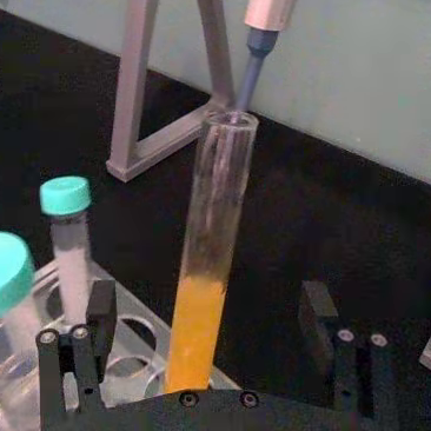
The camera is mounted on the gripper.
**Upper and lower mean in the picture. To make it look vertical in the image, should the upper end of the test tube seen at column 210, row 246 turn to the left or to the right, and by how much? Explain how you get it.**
Ends: upper column 232, row 110; lower column 184, row 396
Result: Turn it 10° left

